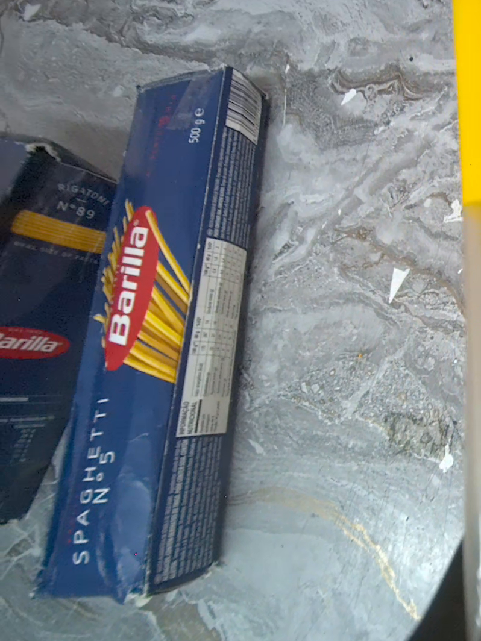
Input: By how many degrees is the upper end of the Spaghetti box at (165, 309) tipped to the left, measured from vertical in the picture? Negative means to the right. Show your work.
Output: Ends: upper (208, 60); lower (114, 605)
Result: -10
